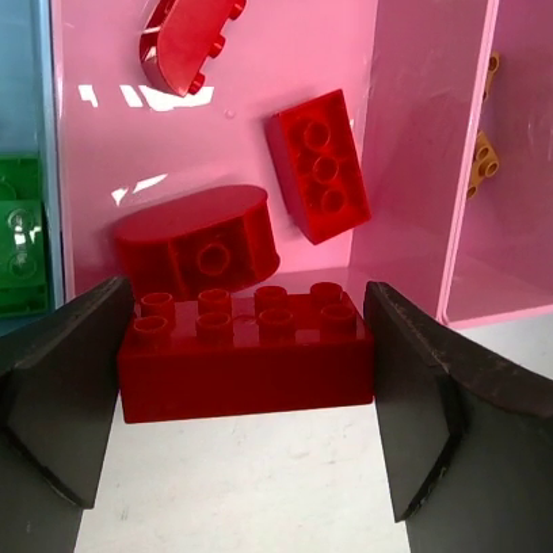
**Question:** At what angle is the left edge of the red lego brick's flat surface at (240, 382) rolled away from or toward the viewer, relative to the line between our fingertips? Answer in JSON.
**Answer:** {"direction": "toward", "degrees": 5}

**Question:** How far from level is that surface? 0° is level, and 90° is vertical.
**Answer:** 19°.

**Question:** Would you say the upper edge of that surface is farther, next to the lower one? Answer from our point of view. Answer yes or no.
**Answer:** No.

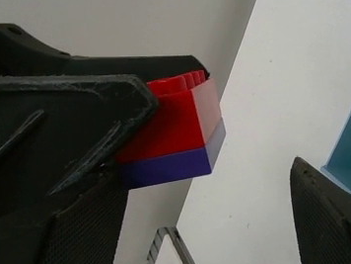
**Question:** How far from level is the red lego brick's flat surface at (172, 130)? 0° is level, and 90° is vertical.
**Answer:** 58°.

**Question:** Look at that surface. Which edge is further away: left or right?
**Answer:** Left.

